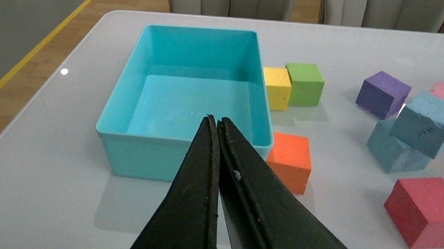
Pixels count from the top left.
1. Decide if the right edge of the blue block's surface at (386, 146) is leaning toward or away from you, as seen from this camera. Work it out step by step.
Normal (right, down, forward): [-0.97, 0.08, -0.23]
Result: toward me
